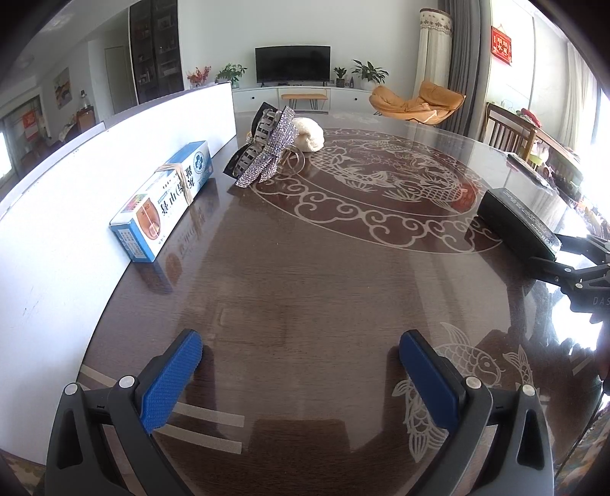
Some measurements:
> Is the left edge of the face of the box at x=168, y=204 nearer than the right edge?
Yes.
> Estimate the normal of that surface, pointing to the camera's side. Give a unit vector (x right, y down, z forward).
x=1.00, y=0.05, z=-0.05
